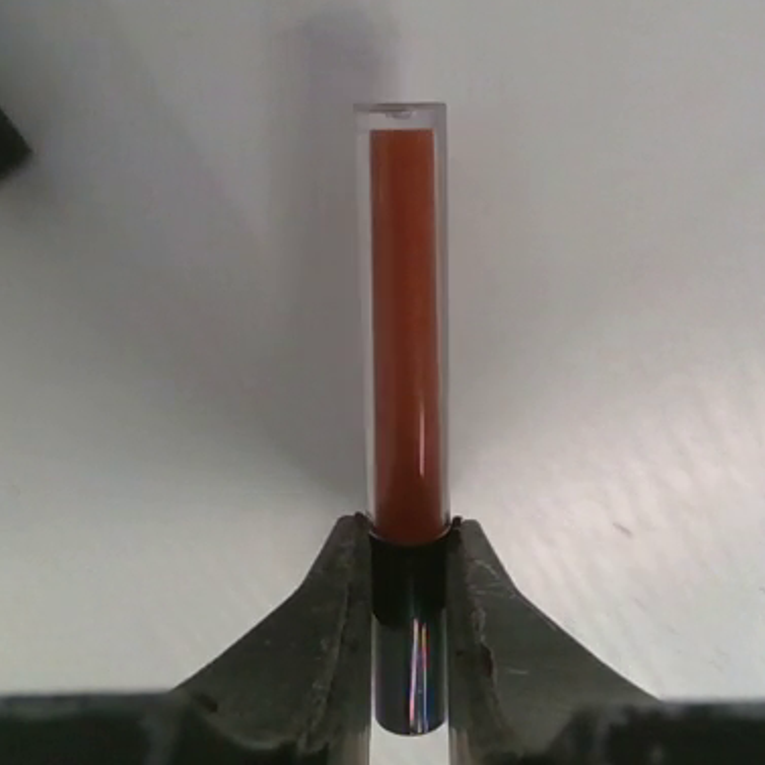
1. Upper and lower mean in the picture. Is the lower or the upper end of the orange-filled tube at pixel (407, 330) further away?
Lower
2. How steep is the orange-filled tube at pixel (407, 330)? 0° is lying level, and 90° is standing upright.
8°
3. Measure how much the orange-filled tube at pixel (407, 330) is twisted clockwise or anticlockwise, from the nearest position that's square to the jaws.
0°
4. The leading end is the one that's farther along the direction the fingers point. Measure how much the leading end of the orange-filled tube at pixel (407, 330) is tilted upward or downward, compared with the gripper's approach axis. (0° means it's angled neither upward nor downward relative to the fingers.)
55° up
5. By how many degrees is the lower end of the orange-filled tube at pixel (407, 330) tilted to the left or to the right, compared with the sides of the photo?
1° right
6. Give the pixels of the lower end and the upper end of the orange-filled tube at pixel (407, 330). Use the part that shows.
(409, 545) and (405, 104)
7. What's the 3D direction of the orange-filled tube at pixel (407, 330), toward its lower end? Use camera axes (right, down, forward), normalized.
(0.02, 0.98, 0.21)
